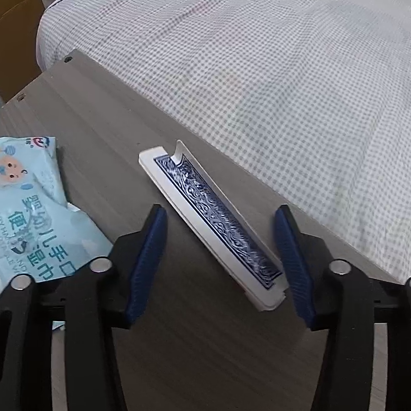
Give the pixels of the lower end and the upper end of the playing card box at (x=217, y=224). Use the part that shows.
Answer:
(x=282, y=303) and (x=155, y=141)
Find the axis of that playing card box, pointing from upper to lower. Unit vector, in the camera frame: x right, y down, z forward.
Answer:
[0.58, 0.75, -0.33]
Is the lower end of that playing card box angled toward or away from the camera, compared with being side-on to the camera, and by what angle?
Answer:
toward the camera by 17°
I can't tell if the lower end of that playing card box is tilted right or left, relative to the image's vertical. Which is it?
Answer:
right
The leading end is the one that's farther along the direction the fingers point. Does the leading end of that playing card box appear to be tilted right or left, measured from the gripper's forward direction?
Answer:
left
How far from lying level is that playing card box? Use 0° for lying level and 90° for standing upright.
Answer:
3°
